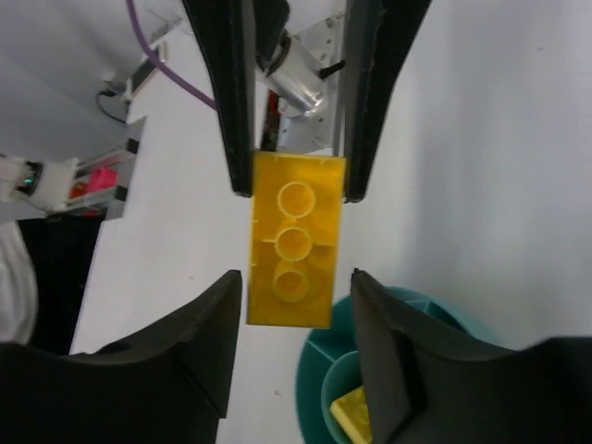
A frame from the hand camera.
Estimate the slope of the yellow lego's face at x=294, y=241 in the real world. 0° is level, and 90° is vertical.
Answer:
48°.
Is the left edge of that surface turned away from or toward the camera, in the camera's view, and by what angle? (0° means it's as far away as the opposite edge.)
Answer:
0°.
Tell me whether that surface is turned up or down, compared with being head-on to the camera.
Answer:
Down.
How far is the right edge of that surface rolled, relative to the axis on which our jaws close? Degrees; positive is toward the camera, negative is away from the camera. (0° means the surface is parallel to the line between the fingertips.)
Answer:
-1
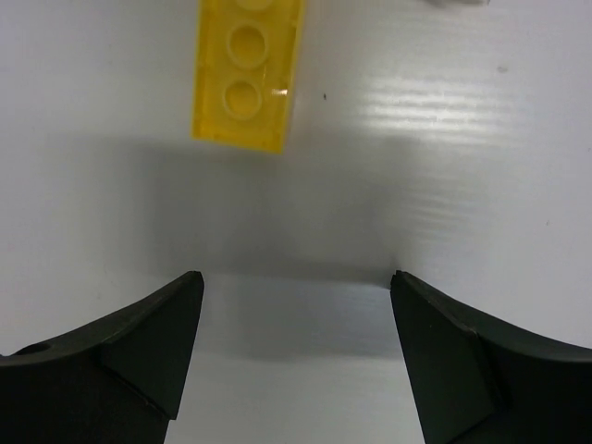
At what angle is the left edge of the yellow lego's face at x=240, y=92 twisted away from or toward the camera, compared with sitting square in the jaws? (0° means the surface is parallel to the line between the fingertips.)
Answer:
3° away from the camera.
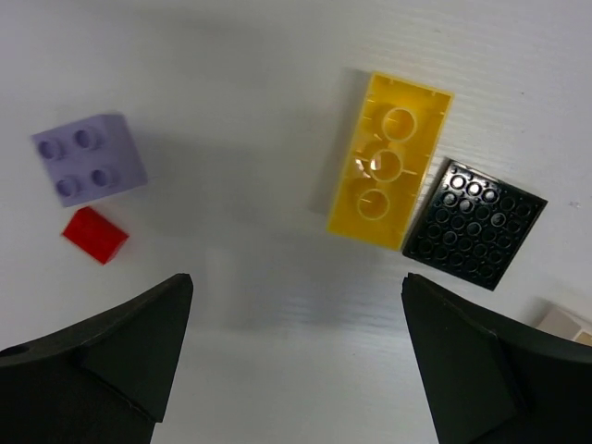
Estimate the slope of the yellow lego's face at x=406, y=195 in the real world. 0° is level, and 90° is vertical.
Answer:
7°.
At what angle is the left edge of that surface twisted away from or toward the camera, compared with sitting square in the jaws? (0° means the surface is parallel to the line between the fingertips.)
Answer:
8° away from the camera.
